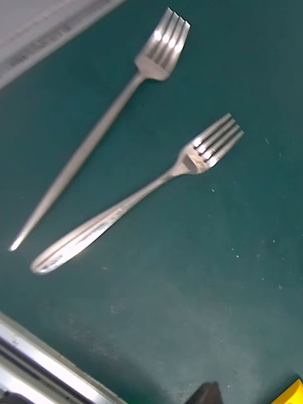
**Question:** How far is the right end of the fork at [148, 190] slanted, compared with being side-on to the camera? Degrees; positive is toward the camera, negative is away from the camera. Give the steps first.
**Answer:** Ends: right [239, 126]; left [32, 271]
Axis, left to right (right, down, forward): [0.79, -0.61, -0.02]
Result: 1

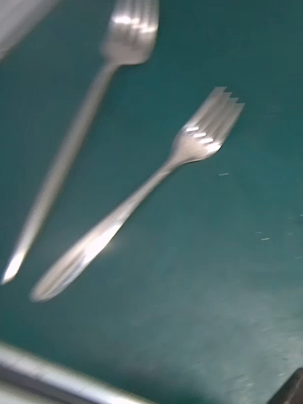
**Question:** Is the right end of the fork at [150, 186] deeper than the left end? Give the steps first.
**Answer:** Ends: right [238, 99]; left [33, 301]
Axis, left to right (right, down, forward): [0.63, -0.76, -0.17]
Result: nope

